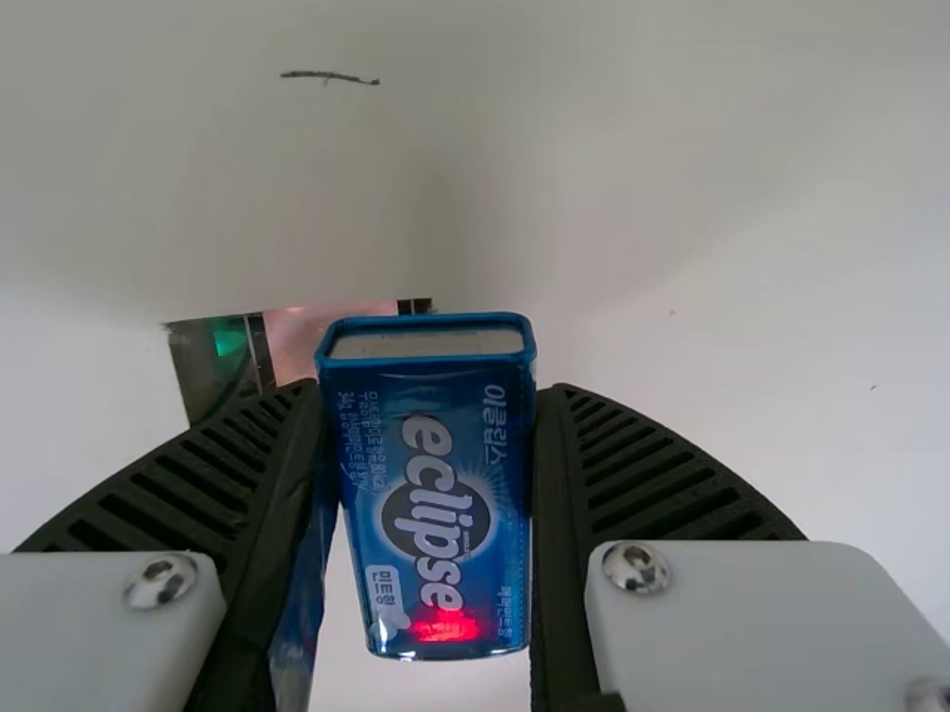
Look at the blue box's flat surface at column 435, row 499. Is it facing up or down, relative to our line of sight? Down
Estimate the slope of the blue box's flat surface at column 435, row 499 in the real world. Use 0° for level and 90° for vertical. 7 degrees
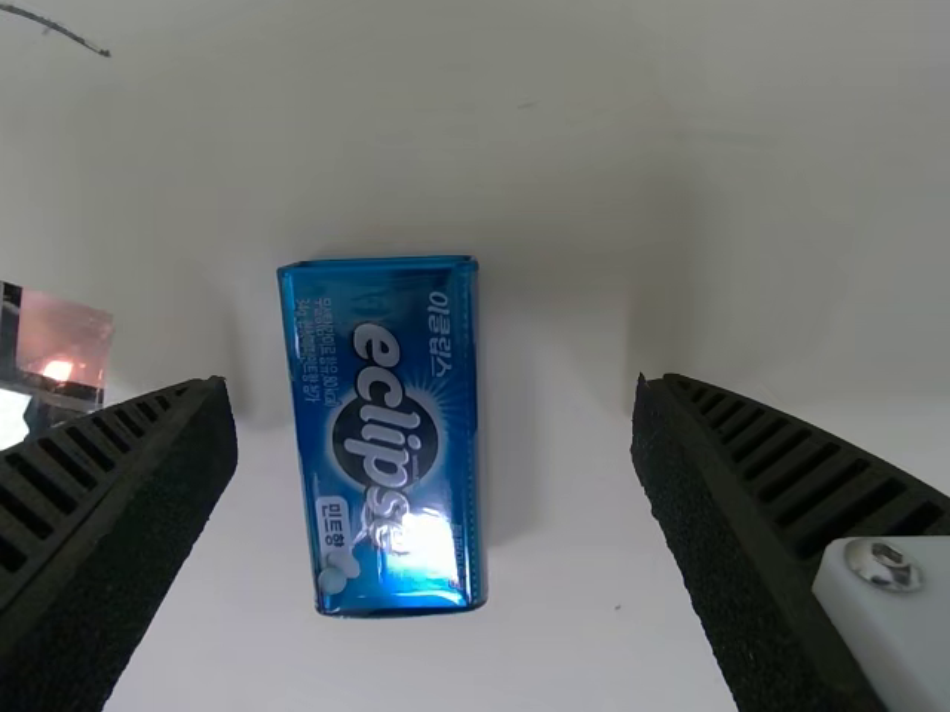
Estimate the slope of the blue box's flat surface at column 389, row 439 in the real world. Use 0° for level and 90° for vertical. 4 degrees
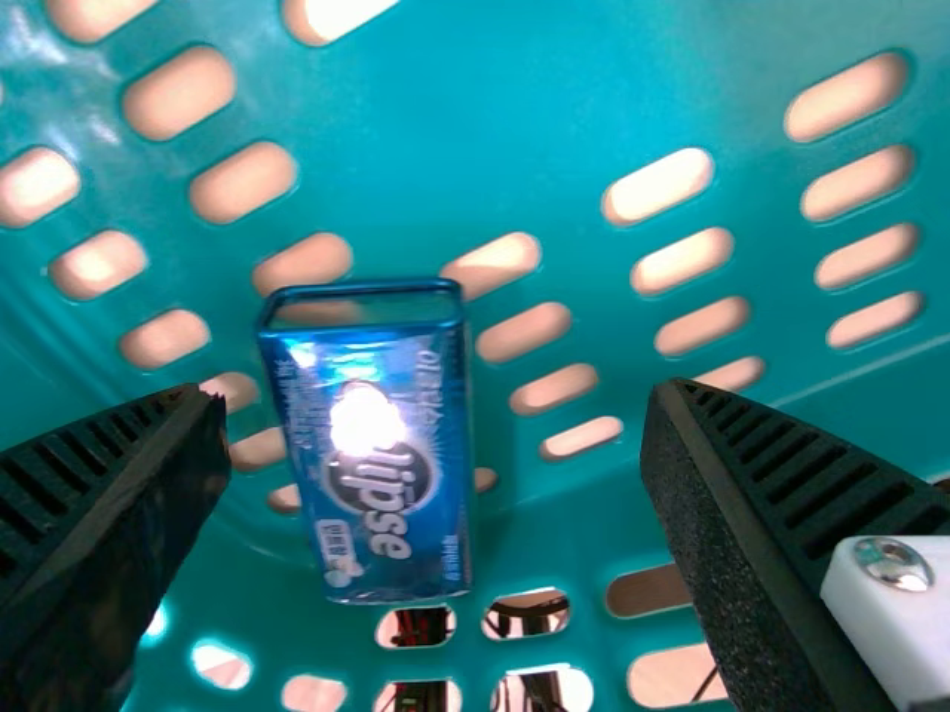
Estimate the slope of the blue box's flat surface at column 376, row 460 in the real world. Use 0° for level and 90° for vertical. 3 degrees
